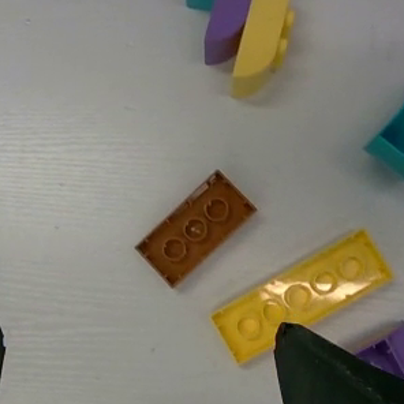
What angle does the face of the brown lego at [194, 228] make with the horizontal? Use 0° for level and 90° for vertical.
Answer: 1 degree.
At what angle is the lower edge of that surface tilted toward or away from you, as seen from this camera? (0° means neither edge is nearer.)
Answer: 7 degrees toward.
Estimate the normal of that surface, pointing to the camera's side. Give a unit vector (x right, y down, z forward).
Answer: x=-0.03, y=-0.18, z=-0.98
